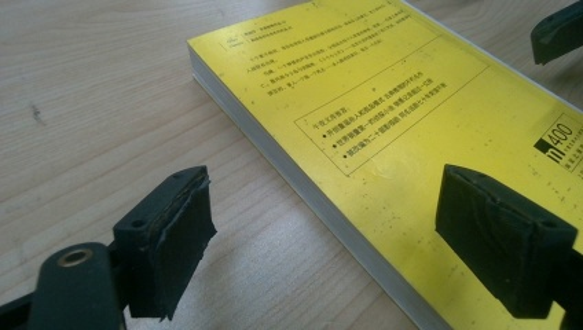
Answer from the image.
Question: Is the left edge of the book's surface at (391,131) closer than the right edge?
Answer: yes

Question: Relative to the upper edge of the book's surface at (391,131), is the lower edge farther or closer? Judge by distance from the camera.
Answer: closer

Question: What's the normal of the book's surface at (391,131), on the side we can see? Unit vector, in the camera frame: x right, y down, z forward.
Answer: x=0.10, y=-0.52, z=-0.85

